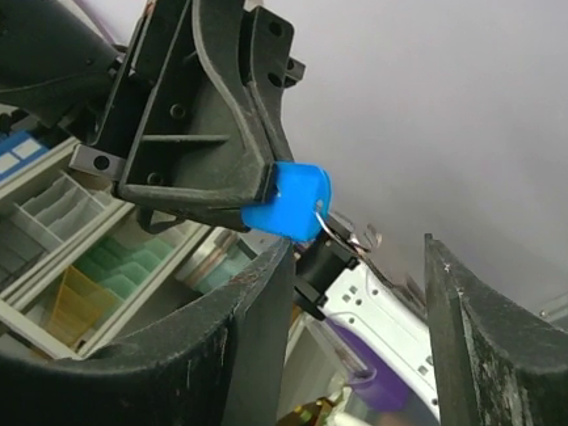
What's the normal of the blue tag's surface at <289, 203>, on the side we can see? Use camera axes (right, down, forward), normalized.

(-0.81, -0.22, -0.55)

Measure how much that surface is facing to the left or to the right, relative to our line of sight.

55 deg to the left

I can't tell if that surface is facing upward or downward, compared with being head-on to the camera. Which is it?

Upward

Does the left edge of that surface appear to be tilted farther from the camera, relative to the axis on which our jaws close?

Yes

